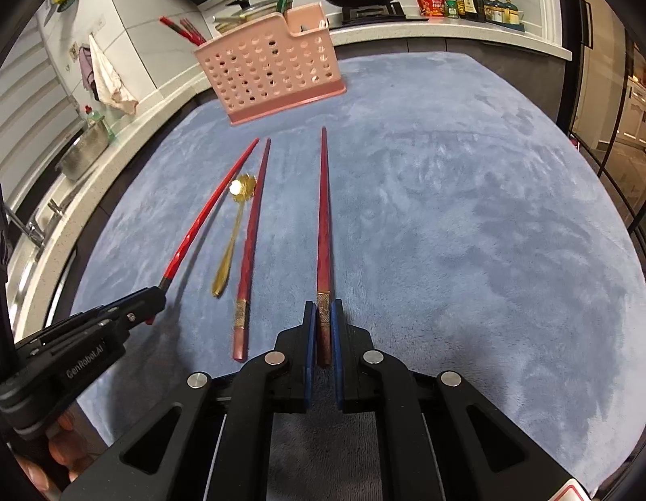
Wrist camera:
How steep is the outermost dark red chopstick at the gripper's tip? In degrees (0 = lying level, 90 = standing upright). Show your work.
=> Ends: upper (324, 126); lower (324, 366)
Axis, lower to upper (right, down, forward): (0.00, -0.79, 0.61)
Up: (-0.26, -0.54, -0.80)
Result: 4°.
